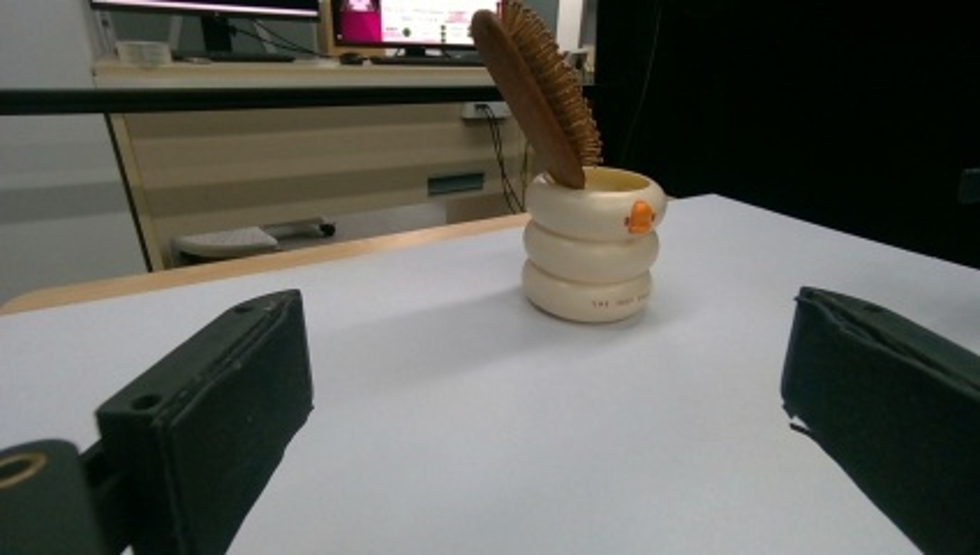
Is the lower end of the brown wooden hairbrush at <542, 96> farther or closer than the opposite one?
Farther

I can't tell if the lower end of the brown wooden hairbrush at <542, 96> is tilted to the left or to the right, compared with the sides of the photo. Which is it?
To the right

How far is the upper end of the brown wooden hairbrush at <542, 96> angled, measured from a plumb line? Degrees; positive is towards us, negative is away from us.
8

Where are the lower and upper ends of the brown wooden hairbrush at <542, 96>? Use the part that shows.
<590, 183> and <491, 2>

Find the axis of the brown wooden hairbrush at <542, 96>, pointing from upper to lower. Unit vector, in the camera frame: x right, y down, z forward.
(0.53, 0.75, 0.39)

